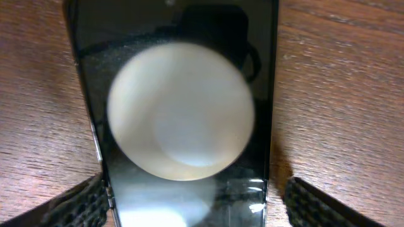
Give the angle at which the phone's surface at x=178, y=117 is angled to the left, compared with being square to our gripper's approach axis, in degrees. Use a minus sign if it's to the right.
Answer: -1
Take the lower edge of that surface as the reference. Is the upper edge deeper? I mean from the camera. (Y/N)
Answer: N
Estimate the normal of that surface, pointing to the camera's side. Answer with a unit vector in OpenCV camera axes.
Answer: (0.01, 0.30, -0.95)
